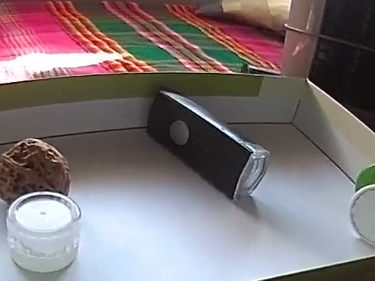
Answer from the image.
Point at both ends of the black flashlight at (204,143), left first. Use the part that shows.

(149,101) and (256,188)

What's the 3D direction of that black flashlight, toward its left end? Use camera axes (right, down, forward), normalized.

x=-0.66, y=-0.55, z=0.51

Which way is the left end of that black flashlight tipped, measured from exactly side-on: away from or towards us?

Away.

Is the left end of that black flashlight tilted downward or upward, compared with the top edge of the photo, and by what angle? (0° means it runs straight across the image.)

Up by 39°.

